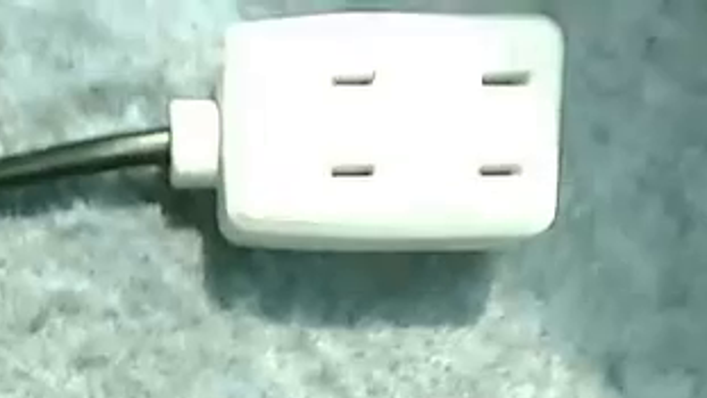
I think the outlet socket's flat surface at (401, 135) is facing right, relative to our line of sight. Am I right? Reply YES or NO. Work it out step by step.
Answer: Normal (right, down, forward): (0.20, -0.17, -0.96)
Result: YES
